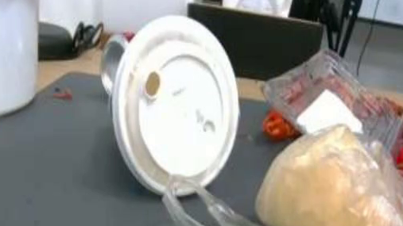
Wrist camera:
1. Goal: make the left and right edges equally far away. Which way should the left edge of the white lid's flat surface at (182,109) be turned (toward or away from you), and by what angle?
turn it 21 degrees away from me
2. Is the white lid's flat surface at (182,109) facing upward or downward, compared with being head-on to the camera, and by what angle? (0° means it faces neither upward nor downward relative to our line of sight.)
5 degrees up
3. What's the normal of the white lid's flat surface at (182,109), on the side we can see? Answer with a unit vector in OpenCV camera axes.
[0.40, -0.07, -0.91]
